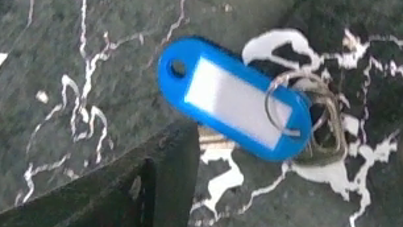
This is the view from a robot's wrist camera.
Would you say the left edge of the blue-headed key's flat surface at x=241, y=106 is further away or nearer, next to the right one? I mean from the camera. Further away.
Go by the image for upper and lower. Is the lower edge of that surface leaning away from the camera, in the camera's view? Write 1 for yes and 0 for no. 1
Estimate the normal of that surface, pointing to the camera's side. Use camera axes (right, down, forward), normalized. [-0.42, 0.33, -0.84]
